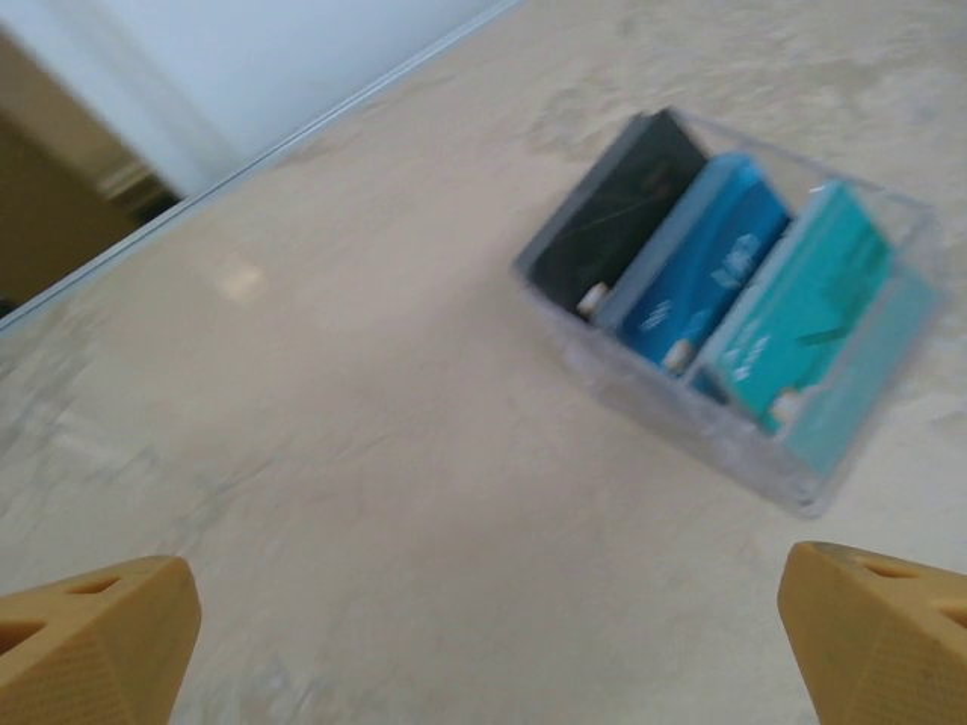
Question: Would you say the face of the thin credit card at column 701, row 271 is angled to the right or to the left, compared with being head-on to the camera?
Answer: Right

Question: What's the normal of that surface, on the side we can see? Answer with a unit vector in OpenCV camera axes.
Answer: x=0.32, y=0.01, z=-0.95

